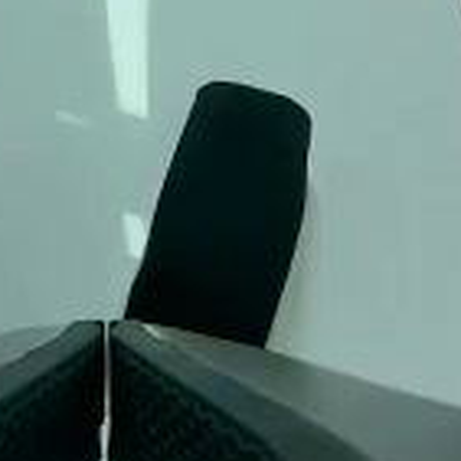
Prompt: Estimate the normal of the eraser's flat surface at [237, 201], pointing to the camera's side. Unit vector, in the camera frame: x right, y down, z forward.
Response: [0.13, -0.32, -0.94]

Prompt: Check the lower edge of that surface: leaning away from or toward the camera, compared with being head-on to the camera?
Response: Toward

